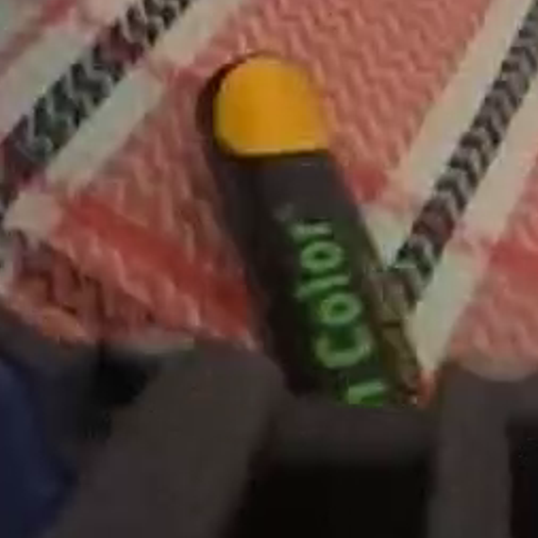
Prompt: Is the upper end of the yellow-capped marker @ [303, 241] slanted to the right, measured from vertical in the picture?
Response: No

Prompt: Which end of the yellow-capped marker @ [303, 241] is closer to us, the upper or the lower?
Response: Lower

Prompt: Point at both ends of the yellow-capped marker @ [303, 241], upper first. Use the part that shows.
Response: [239, 60] and [360, 424]

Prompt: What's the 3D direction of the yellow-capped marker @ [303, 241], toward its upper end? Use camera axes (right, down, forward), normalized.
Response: x=-0.24, y=-0.73, z=0.64

